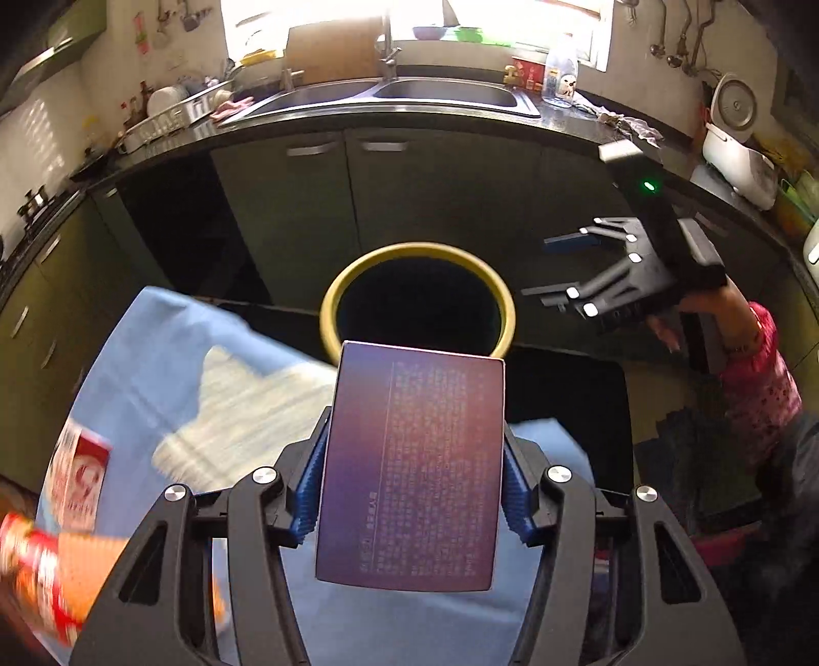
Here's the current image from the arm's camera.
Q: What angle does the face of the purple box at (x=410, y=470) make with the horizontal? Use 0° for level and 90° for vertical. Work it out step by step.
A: Normal (right, down, forward): (0.08, -0.46, -0.88)
Up: (-0.01, -0.58, -0.81)
Result: 9 degrees.
